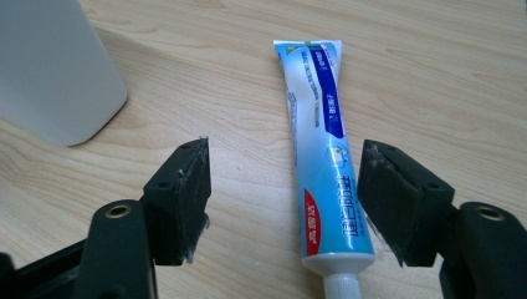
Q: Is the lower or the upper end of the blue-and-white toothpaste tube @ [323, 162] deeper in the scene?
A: the upper end
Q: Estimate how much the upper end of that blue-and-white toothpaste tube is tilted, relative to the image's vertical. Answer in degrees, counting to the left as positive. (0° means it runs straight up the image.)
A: 7
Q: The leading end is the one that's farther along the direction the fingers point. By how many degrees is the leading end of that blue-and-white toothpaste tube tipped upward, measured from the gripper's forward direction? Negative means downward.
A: 39
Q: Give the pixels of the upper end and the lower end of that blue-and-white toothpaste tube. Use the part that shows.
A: [306, 34] and [340, 298]
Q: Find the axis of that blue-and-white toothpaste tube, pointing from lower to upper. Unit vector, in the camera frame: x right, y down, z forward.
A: x=0.01, y=-0.84, z=0.54
